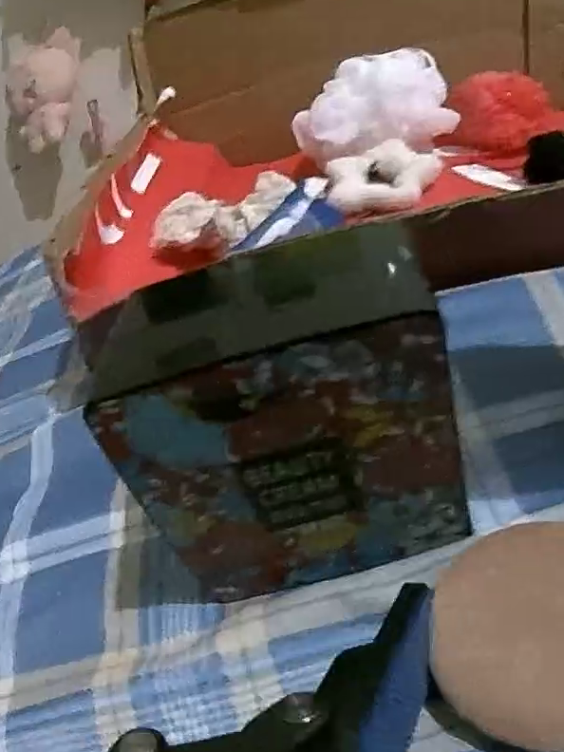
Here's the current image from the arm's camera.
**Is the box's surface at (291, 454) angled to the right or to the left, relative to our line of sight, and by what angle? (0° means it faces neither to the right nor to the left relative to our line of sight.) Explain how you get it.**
Normal (right, down, forward): [0.00, 0.57, -0.82]
Result: Right by 2 degrees.

